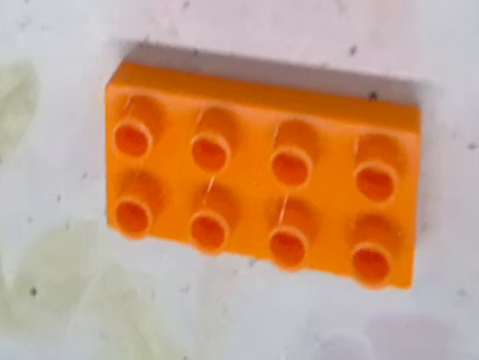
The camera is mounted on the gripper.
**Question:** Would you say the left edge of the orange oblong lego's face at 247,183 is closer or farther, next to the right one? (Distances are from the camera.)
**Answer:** Farther

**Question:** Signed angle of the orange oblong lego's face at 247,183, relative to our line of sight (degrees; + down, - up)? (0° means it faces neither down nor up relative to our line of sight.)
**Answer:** 33

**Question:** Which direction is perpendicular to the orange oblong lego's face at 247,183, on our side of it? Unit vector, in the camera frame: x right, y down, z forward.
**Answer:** (-0.22, 0.53, -0.82)

